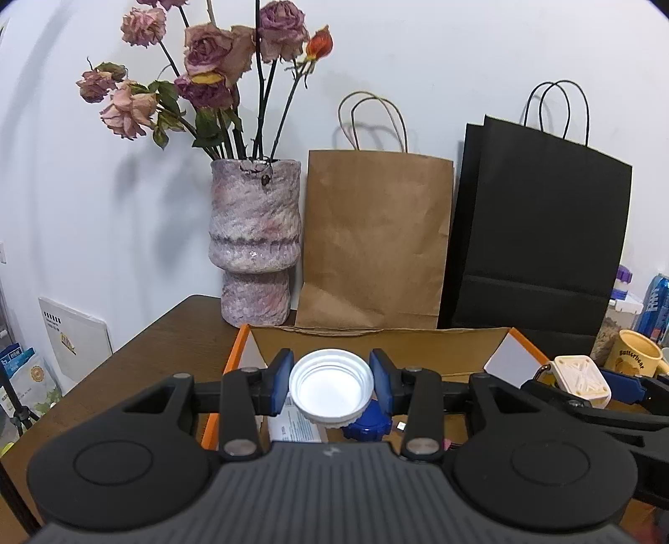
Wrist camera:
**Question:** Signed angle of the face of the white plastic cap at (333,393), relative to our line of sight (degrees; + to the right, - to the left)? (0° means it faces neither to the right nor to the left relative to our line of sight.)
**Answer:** -1

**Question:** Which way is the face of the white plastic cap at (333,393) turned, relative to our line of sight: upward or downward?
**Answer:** up

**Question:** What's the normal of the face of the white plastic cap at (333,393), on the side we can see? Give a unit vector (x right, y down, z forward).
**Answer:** (-0.02, -0.75, -0.67)

